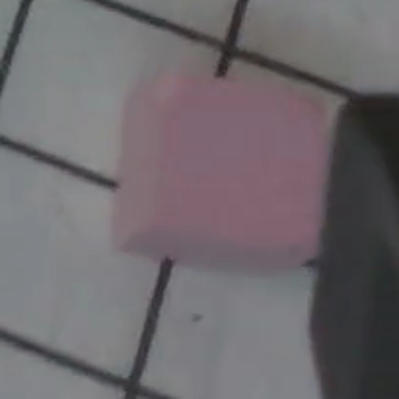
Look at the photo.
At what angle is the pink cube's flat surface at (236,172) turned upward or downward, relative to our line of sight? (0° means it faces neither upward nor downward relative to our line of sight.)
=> 10 deg up.
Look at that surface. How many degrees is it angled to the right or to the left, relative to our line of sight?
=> 16 deg right.
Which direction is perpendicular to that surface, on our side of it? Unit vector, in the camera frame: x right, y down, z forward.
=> x=0.25, y=-0.15, z=-0.96
